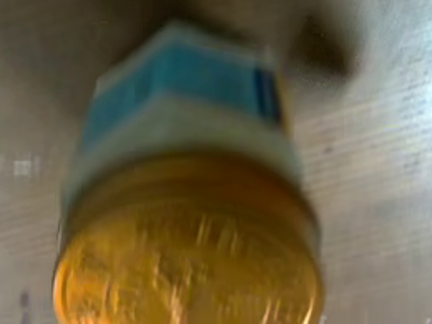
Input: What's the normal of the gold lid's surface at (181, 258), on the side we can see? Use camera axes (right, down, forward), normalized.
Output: x=0.03, y=0.51, z=-0.86
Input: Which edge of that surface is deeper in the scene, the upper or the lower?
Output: Lower.
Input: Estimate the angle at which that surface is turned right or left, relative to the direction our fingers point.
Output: Left by 1°.
